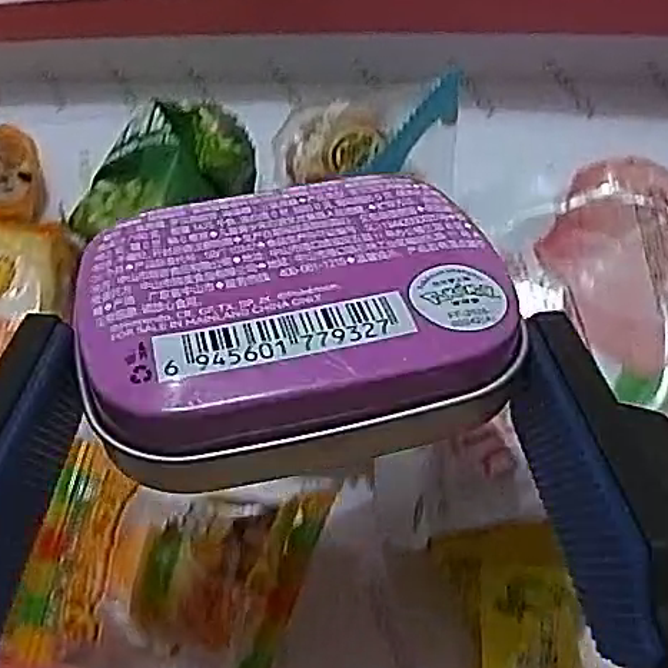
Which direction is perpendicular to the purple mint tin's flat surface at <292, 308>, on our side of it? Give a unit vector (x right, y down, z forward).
x=-0.03, y=-0.57, z=-0.82
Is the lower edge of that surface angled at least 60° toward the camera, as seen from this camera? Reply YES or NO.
NO
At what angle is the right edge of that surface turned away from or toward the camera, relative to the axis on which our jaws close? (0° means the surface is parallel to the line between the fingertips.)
Toward by 4°
